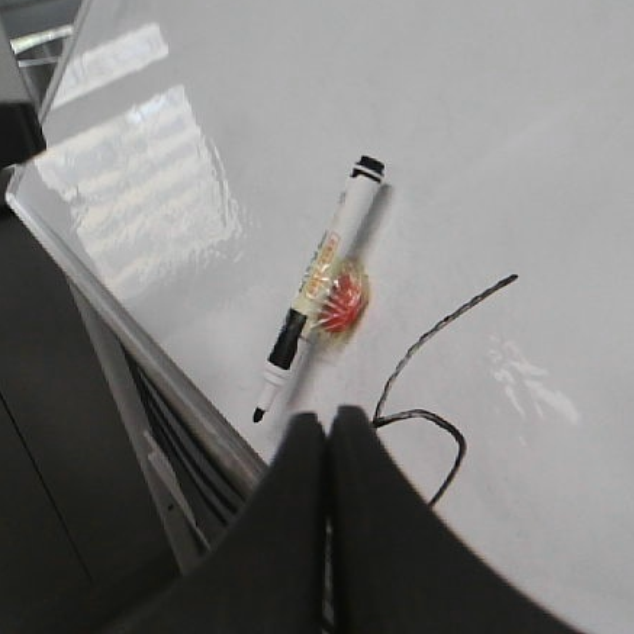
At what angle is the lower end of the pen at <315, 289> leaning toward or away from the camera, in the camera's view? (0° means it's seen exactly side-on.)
Away by 4°.
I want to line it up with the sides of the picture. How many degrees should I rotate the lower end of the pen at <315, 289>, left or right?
Turn it right by 24°.
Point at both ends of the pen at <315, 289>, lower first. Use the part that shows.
<254, 421> and <374, 159>
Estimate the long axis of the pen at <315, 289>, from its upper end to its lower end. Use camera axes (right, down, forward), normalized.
[-0.41, 0.91, 0.09]
